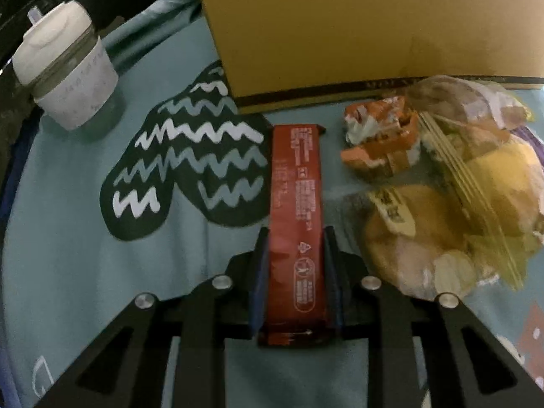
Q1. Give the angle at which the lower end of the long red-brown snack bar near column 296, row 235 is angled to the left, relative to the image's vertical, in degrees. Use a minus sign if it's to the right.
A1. -1

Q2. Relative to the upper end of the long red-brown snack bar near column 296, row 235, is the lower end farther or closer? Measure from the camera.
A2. closer

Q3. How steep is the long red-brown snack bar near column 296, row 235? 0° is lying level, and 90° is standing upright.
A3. 2°

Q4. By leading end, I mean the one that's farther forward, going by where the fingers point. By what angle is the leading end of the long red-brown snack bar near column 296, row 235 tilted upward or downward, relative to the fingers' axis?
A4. 41° up

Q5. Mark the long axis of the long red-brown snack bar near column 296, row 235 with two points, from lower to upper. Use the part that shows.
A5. column 298, row 345 and column 293, row 124

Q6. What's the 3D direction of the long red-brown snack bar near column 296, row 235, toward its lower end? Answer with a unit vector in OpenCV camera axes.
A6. (-0.02, 0.90, -0.44)

